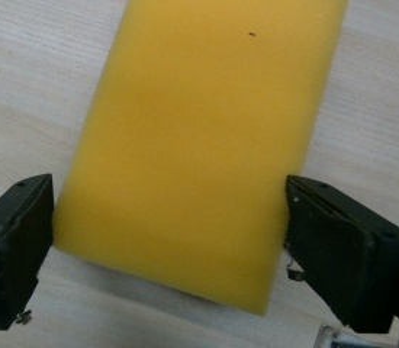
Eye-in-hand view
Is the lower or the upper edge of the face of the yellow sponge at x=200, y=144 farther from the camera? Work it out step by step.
Normal (right, down, forward): [0.12, -0.14, -0.98]
Result: The upper edge.
